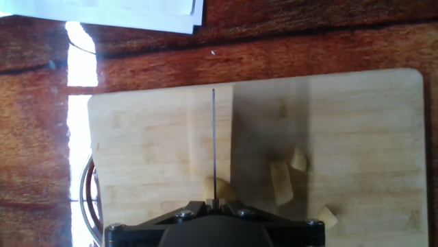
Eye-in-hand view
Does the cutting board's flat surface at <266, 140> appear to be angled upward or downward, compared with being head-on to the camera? Downward
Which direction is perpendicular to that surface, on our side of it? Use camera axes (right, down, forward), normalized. x=-0.12, y=0.09, z=-0.99
